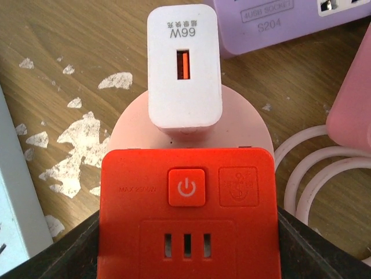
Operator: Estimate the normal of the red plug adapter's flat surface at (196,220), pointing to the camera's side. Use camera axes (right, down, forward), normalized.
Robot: (-0.03, -0.14, -0.99)
